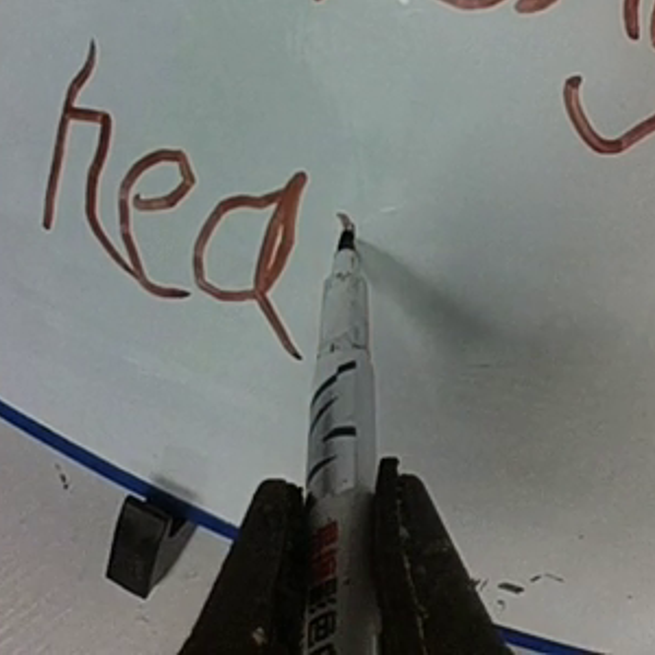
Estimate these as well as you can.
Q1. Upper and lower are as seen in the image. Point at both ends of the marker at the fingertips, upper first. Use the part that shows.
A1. (347, 215) and (338, 654)

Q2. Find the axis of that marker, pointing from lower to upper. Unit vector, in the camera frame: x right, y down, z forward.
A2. x=0.03, y=-0.62, z=0.78

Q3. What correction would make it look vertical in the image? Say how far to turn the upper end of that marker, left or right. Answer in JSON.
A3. {"turn": "left", "degrees": 1}

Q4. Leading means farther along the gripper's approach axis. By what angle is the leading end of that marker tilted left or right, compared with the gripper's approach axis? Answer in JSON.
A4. {"direction": "right", "degrees": 1}

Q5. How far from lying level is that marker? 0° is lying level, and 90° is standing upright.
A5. 27 degrees

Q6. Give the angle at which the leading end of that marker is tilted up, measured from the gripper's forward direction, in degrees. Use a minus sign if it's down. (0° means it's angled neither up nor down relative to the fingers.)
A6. -2

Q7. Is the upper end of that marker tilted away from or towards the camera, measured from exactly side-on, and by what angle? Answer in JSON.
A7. {"direction": "away", "degrees": 48}

